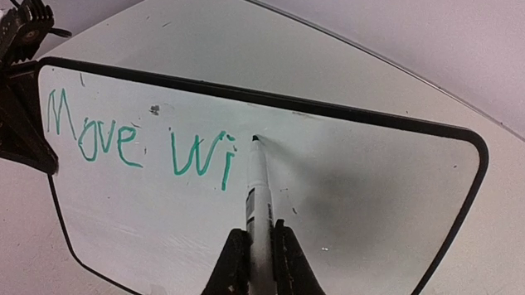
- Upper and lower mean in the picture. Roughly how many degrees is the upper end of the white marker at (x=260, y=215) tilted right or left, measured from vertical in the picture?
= Left by 1°.
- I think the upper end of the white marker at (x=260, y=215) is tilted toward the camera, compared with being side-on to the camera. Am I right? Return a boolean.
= False
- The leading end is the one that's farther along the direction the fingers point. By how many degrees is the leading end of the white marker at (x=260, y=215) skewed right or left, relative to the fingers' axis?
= 0°.
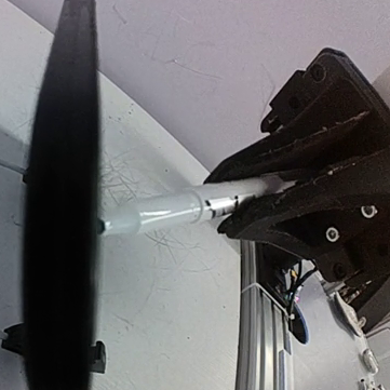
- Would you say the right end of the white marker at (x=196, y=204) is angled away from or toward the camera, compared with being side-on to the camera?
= Away from the camera.
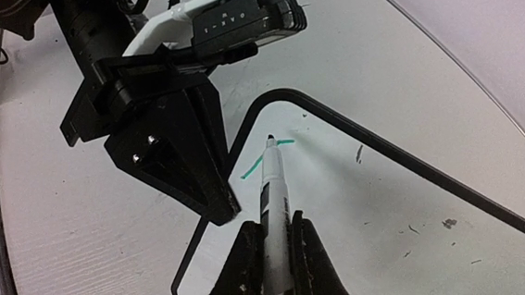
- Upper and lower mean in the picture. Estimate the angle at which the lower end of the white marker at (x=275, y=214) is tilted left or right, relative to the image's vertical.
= Right by 2°.
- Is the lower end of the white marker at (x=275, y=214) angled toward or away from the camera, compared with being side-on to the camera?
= Toward the camera.
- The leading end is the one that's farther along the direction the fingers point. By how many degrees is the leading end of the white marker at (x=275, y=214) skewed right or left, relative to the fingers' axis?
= Left by 1°.
